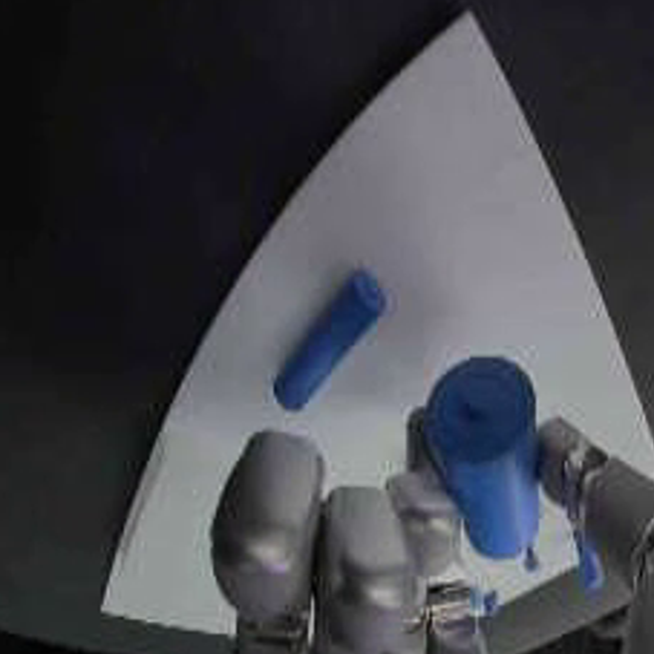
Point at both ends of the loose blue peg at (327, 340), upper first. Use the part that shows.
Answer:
(377, 282) and (280, 403)
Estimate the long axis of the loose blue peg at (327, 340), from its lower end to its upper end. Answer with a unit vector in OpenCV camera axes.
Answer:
[0.61, -0.61, -0.51]
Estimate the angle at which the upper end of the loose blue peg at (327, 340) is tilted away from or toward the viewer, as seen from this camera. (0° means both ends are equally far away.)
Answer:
toward by 33°
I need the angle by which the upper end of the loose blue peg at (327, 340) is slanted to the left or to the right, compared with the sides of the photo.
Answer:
right by 39°
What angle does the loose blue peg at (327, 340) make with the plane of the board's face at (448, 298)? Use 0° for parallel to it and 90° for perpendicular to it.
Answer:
1°
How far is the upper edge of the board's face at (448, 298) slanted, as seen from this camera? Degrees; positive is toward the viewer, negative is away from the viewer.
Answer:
37
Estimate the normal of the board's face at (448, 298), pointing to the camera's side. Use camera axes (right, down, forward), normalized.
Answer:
[-0.04, 0.63, -0.77]
